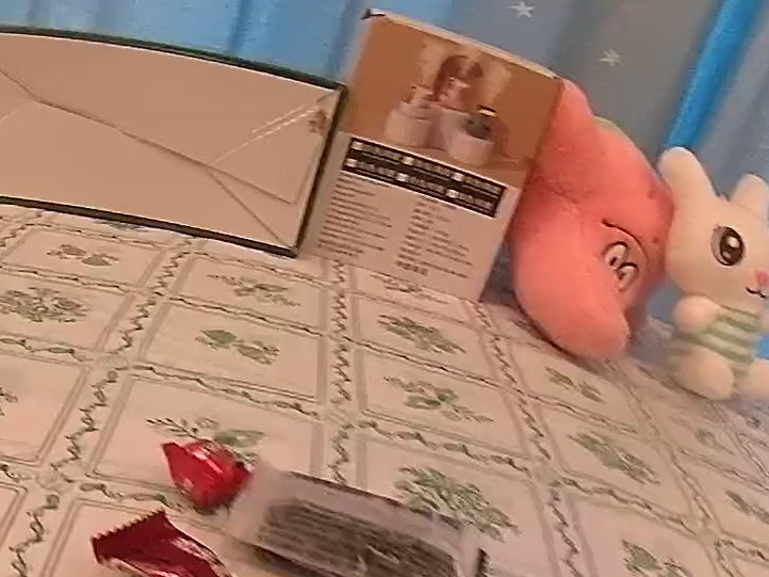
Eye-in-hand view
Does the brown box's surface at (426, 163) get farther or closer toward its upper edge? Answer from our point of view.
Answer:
Closer.
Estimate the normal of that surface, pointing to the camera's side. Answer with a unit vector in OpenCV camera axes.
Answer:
x=0.07, y=0.30, z=-0.95
